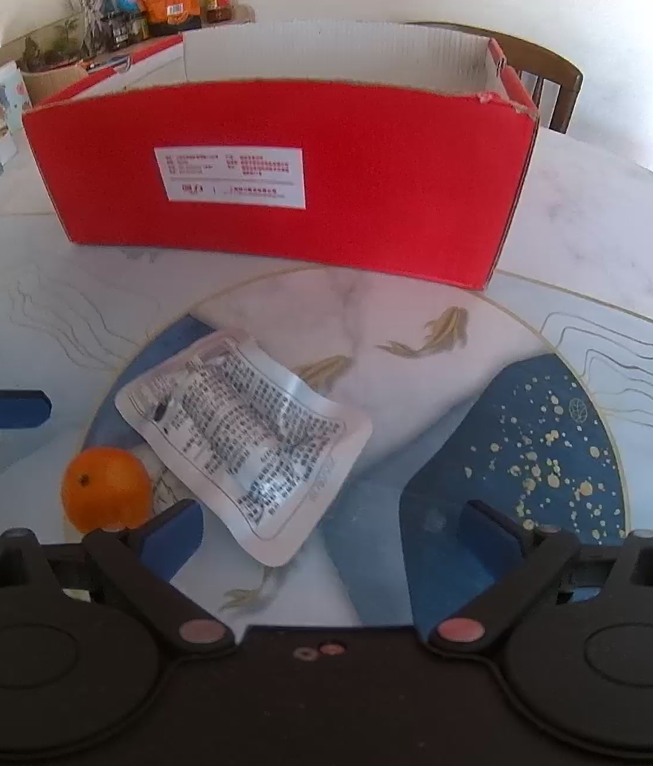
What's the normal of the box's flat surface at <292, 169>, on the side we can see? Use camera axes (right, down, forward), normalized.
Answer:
(-0.26, 0.83, -0.49)
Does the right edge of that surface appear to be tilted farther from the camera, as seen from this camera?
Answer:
No.
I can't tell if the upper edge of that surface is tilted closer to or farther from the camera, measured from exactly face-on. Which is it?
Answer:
Closer.
